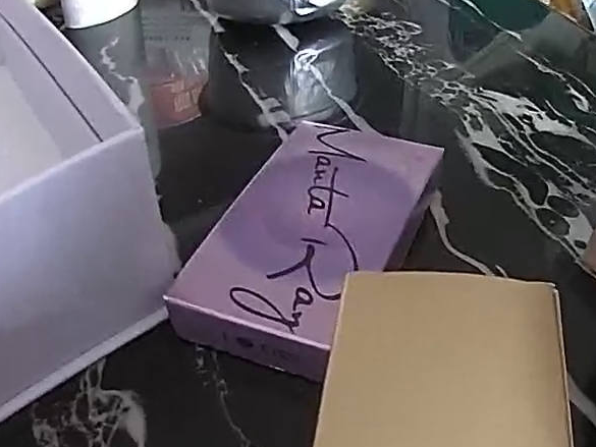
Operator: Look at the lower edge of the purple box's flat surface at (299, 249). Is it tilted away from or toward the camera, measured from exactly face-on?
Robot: Toward
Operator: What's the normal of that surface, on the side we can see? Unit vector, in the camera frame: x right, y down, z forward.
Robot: x=-0.04, y=-0.74, z=-0.67
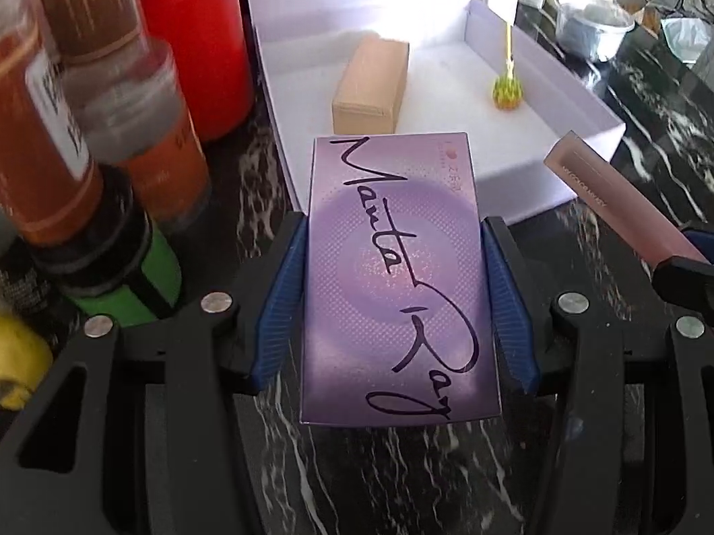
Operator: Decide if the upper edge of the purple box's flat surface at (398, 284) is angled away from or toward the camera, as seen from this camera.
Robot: Away
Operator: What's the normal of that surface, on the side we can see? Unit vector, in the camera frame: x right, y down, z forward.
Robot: x=-0.05, y=-0.30, z=-0.95
